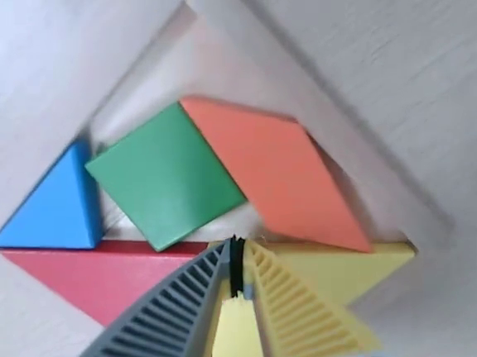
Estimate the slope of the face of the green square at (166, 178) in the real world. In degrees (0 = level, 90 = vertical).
1 degree
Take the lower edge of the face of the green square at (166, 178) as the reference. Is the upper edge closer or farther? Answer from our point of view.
closer
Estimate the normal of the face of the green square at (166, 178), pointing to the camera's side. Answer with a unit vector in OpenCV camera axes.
[-0.06, 0.36, -0.93]
